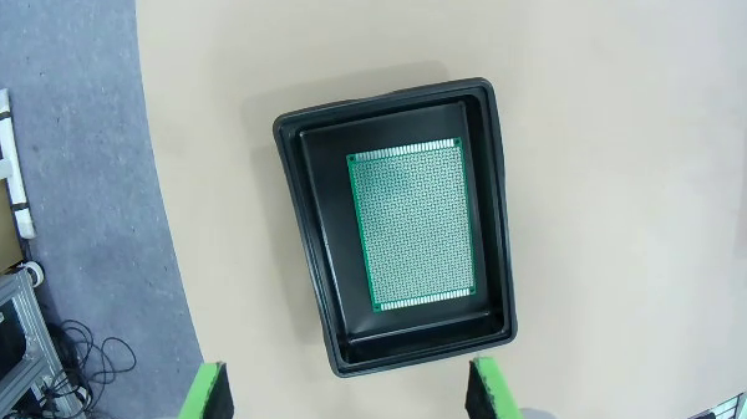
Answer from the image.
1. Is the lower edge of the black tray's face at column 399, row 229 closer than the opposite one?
no
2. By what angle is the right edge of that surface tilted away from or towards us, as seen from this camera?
away by 7 degrees
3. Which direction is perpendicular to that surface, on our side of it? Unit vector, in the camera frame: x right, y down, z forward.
(0.06, 0.26, -0.96)
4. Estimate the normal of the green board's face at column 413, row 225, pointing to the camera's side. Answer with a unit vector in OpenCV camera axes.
(0.06, 0.26, -0.96)
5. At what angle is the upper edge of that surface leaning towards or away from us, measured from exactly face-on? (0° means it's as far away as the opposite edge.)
towards by 17 degrees
